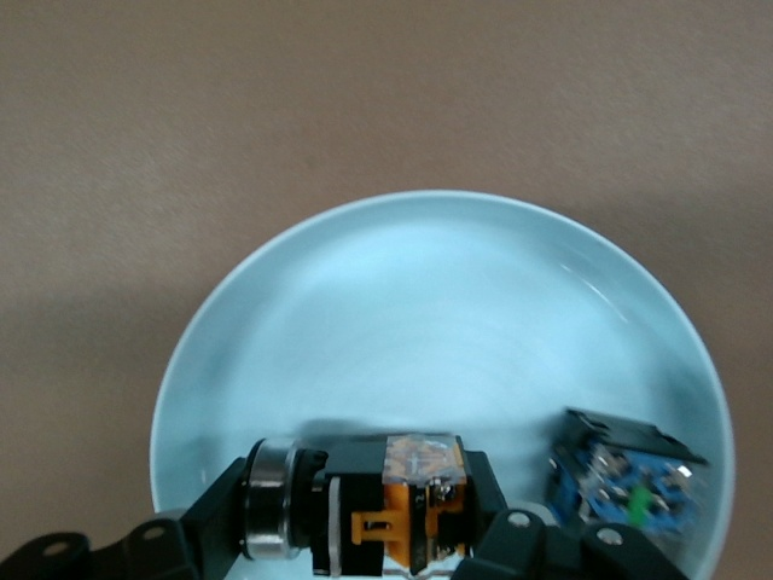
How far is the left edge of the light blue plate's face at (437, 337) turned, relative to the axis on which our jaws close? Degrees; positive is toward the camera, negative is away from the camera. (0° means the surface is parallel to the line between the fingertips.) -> -2
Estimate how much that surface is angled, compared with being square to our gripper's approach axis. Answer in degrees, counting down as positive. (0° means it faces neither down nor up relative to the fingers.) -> 4
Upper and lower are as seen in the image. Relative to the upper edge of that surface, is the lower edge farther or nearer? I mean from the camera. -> Farther
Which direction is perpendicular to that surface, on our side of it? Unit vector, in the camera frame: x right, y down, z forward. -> x=-0.05, y=0.14, z=-0.99
